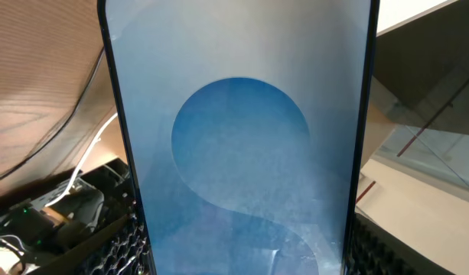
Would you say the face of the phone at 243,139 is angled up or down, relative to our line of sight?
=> Down
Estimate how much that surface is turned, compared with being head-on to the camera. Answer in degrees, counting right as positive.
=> -2
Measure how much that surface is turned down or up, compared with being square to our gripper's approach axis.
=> Up by 10 degrees
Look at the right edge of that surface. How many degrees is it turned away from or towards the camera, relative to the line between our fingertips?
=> Towards by 1 degree
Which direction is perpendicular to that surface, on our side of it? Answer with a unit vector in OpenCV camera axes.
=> x=-0.07, y=0.28, z=-0.96
